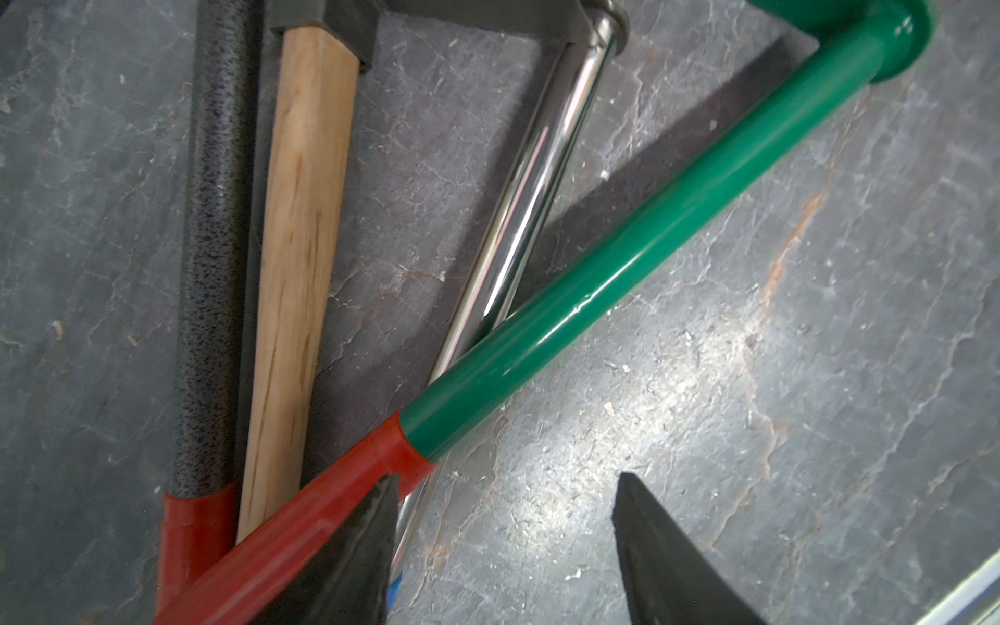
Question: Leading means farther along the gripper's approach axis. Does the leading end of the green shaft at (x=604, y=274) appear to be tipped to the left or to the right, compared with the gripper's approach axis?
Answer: Right

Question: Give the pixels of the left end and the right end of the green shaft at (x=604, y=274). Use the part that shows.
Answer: (x=410, y=442) and (x=907, y=13)

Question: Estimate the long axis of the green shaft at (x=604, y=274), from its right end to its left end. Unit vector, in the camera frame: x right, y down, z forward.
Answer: (-0.78, 0.62, -0.03)

